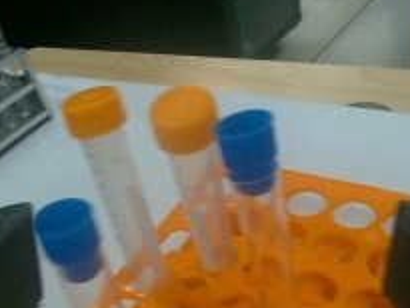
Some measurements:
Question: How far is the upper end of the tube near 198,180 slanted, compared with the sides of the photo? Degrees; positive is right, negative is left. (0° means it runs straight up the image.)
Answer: -13

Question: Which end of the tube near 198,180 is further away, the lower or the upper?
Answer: Lower.

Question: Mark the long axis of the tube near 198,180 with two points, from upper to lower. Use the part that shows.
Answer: 176,87 and 220,270

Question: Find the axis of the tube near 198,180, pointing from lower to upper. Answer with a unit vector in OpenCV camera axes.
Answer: [-0.15, -0.72, -0.68]

